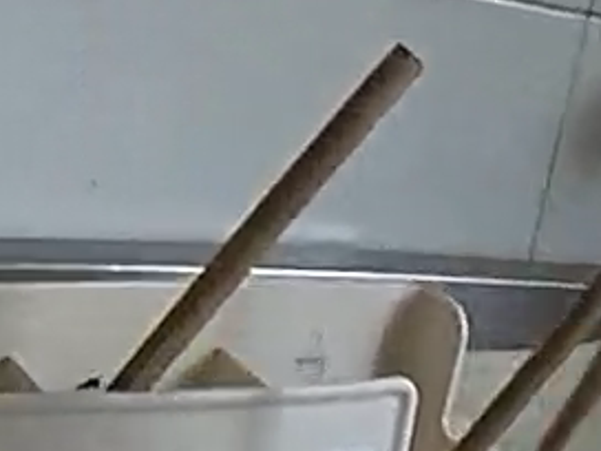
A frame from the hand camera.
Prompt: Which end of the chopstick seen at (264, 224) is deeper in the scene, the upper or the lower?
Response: Lower

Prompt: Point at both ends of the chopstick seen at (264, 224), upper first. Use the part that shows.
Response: (412, 52) and (119, 398)

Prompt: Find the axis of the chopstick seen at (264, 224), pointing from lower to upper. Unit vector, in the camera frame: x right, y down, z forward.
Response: [0.64, -0.76, -0.12]

